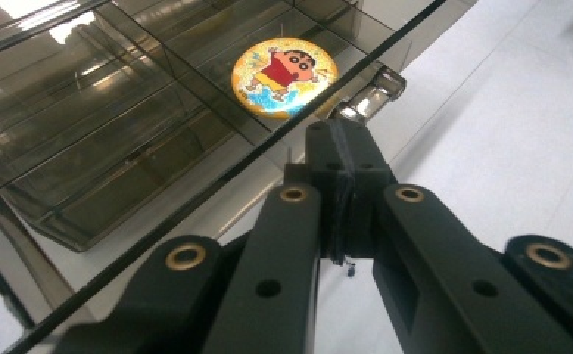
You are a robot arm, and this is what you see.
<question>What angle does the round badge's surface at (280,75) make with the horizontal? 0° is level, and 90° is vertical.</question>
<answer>3 degrees</answer>
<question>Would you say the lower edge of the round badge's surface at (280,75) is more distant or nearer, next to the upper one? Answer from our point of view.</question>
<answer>nearer</answer>
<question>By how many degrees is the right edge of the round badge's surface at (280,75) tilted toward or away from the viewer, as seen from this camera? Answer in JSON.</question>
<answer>{"direction": "toward", "degrees": 4}</answer>
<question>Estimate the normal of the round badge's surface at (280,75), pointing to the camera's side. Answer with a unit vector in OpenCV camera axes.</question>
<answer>[-0.05, -0.46, -0.89]</answer>
